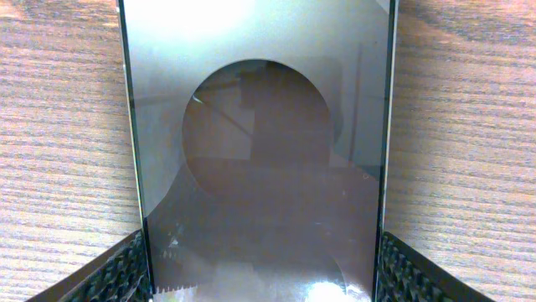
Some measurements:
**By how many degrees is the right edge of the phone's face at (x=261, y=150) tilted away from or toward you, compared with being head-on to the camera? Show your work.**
Normal (right, down, forward): [-0.03, 0.19, -0.98]
Result: 3 degrees toward me

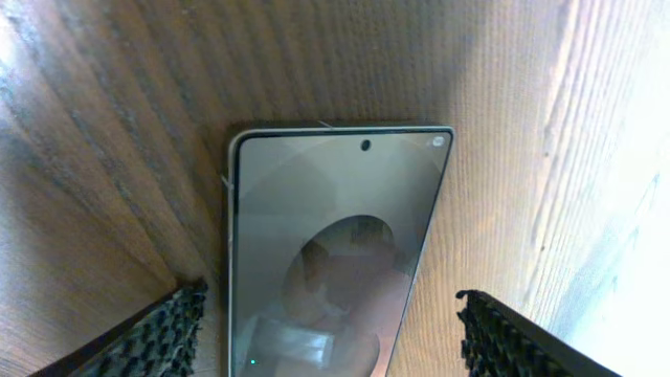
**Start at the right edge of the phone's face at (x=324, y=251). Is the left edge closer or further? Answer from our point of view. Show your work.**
Normal (right, down, forward): [0.55, 0.40, -0.73]
Result: closer

